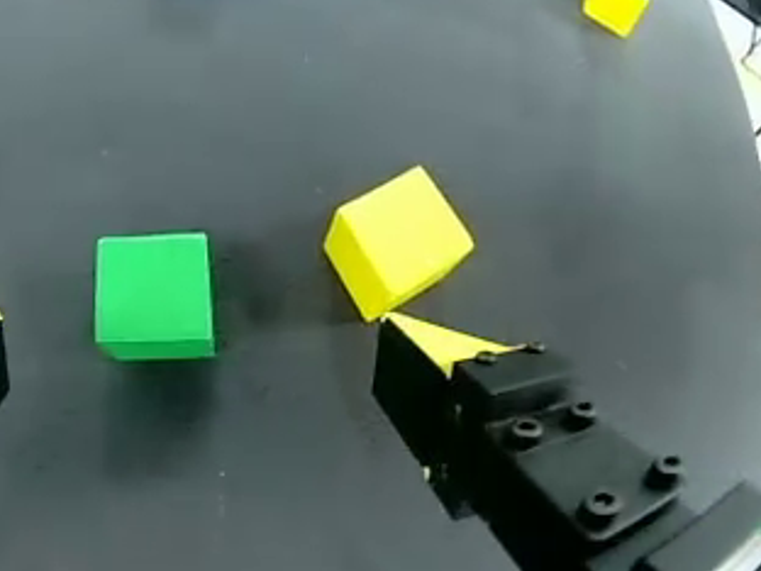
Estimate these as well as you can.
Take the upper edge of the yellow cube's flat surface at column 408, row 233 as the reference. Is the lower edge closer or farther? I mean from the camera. Closer.
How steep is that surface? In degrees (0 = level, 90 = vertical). 1 degree.
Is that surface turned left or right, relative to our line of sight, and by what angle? Right by 18 degrees.
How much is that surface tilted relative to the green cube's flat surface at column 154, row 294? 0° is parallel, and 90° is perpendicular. 1 degree.
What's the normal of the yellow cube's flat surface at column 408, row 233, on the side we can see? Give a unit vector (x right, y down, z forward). x=0.25, y=-0.29, z=-0.92
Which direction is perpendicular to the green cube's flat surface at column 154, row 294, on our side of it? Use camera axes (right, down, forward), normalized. x=0.26, y=-0.28, z=-0.92
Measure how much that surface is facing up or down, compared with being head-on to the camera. Up by 15 degrees.
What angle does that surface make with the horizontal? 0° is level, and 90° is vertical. 1 degree.
